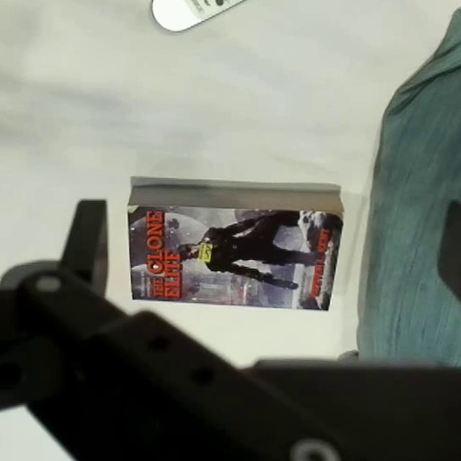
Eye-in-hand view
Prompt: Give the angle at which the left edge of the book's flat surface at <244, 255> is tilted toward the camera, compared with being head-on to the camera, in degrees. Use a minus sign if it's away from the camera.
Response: 3

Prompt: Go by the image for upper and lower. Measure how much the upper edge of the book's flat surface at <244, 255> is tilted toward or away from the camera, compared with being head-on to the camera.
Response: 36 degrees toward.

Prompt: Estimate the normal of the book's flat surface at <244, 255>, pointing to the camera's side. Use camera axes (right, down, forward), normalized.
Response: (0.03, 0.56, -0.83)

